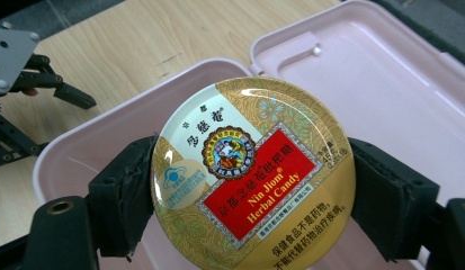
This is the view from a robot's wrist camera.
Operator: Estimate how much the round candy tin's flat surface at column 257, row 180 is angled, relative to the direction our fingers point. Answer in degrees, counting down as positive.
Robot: -23
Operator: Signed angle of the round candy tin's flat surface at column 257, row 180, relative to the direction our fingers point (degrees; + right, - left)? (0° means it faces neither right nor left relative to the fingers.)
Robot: 0
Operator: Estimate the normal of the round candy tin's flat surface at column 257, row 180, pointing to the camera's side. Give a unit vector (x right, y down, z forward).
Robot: x=0.03, y=-0.09, z=-1.00
